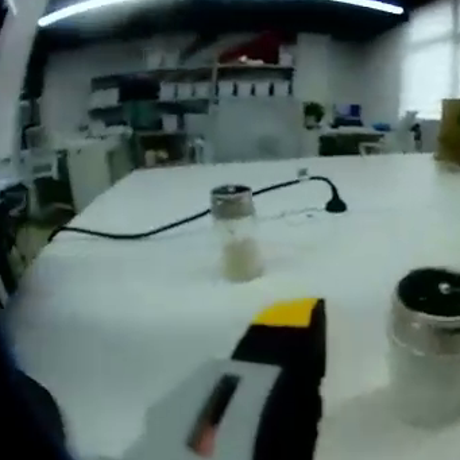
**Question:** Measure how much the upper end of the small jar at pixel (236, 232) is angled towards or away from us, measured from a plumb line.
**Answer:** 1 degree towards us

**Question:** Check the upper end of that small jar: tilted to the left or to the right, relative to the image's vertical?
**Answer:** To the left

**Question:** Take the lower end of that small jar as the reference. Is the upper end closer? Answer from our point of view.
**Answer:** Yep

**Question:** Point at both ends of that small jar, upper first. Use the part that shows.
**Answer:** (230, 184) and (246, 280)

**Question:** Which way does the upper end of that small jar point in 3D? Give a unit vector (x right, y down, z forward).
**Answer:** [-0.14, -0.91, -0.38]

